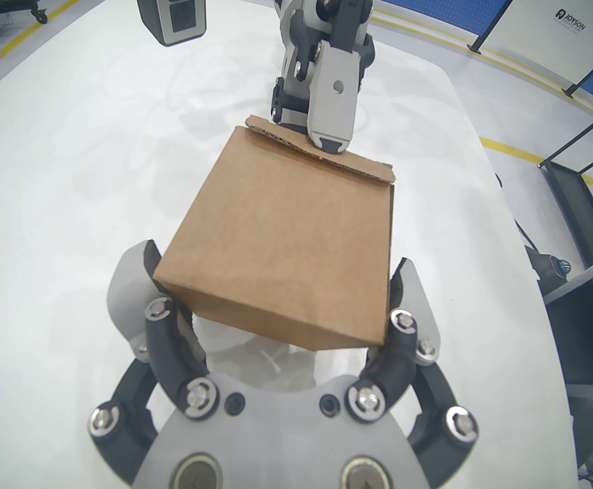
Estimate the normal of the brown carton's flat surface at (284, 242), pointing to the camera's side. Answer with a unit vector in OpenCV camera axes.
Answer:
[0.24, -0.43, -0.87]
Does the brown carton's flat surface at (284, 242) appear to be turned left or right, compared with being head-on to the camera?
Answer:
right
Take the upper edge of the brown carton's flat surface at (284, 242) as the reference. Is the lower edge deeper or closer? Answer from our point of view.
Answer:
closer
